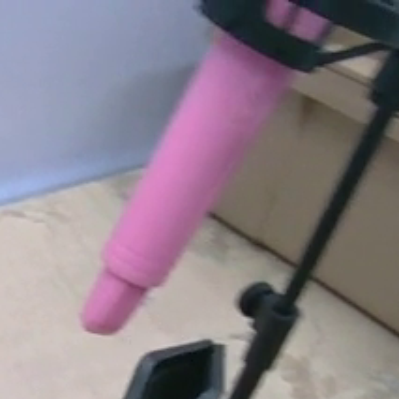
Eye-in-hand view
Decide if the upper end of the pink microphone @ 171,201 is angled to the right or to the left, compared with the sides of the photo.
to the right
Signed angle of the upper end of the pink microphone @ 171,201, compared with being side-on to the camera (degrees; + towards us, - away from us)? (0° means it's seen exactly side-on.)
18
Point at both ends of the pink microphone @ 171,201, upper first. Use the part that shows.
258,48 and 95,334
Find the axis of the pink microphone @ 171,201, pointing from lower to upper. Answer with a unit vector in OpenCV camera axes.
(0.46, -0.84, -0.28)
